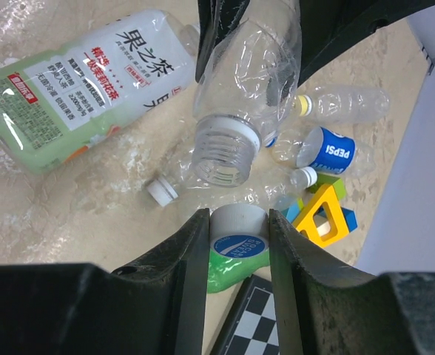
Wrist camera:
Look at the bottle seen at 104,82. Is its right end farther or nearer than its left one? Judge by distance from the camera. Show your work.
Ends: right 195,27; left 0,145
Axis, left to right (right, down, forward): (0.67, -0.64, 0.38)
Result: Farther

